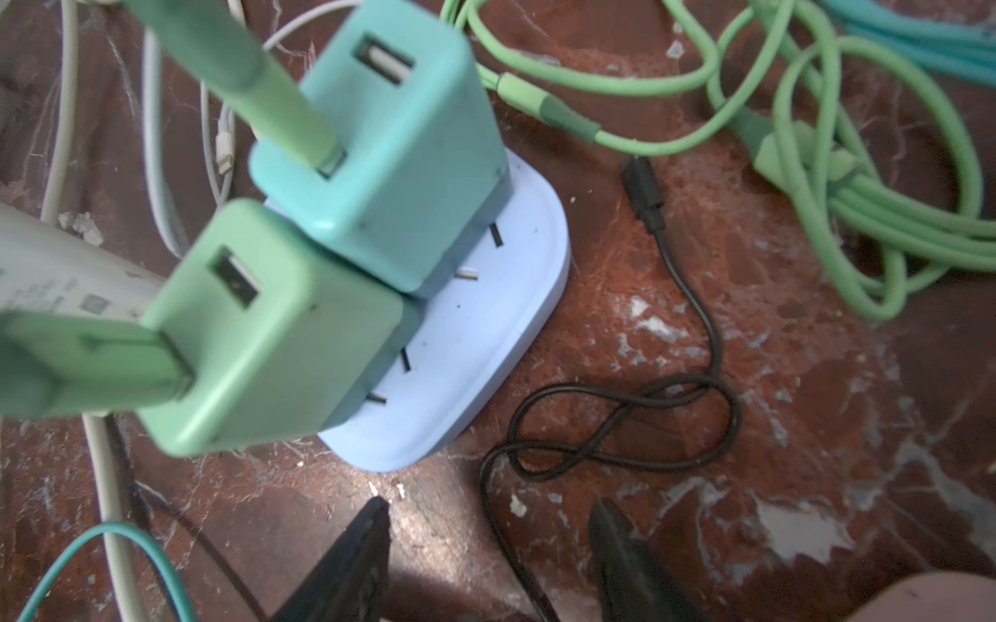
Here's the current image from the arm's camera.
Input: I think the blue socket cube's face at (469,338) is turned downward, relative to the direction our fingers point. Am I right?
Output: nope
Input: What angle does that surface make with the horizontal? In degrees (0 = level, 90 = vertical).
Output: 4 deg
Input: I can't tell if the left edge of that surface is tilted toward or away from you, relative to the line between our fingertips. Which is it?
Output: away from me
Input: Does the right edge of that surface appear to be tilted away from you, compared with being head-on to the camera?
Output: nope
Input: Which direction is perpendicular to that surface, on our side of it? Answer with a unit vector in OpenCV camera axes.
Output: (-0.15, -0.14, -0.98)
